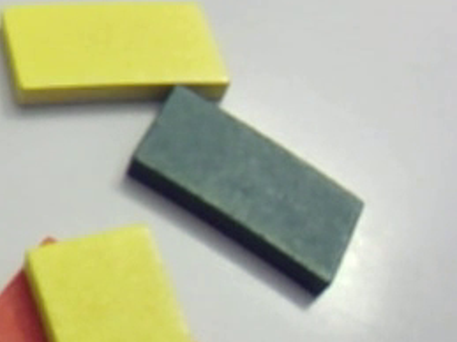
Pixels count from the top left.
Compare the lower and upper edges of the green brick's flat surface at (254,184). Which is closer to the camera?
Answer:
lower
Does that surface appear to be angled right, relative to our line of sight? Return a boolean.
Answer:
true
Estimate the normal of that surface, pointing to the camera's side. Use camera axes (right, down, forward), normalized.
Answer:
[0.33, -0.51, -0.80]
